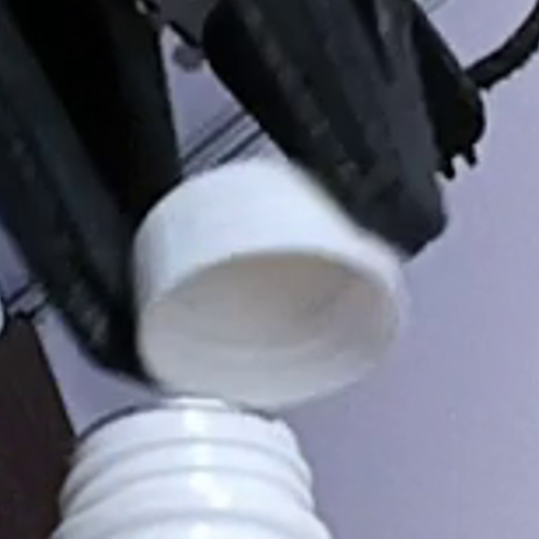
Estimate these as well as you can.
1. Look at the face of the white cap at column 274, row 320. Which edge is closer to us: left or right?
left
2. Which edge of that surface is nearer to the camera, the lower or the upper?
upper
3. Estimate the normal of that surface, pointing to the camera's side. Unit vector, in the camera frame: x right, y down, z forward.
(0.11, 0.73, -0.68)
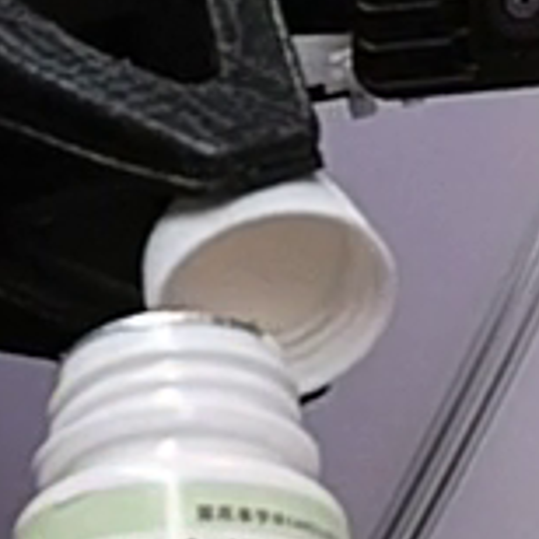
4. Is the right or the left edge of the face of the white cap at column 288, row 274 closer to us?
left
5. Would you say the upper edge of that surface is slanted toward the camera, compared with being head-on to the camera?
yes
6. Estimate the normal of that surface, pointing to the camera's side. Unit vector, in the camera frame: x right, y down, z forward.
(0.15, 0.54, -0.83)
